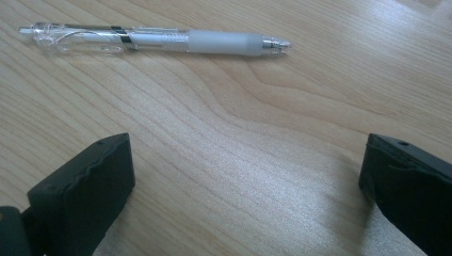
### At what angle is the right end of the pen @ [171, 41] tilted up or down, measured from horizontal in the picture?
2 degrees down.

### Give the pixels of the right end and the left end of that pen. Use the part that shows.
[290, 46] and [20, 35]

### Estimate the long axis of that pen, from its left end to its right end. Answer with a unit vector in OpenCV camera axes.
(1.00, 0.06, -0.05)

